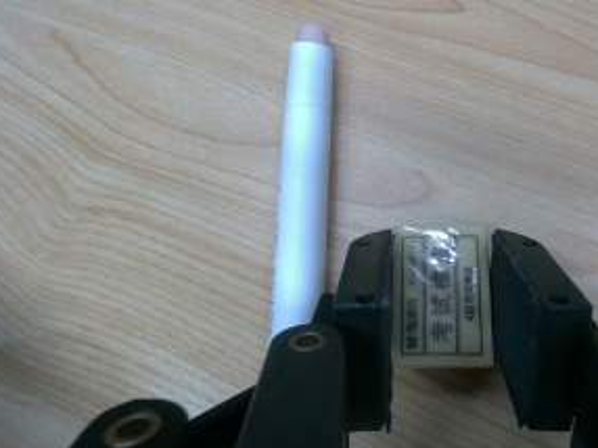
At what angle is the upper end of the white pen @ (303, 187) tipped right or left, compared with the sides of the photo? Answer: Right by 2 degrees.
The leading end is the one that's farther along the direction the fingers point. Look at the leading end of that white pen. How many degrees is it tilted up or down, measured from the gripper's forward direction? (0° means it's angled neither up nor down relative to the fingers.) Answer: Up by 53 degrees.
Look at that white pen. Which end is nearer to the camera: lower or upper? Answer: Lower.
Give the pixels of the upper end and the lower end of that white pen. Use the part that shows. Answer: (310, 23) and (298, 338)
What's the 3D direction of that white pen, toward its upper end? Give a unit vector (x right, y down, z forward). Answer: (0.04, -0.92, 0.38)
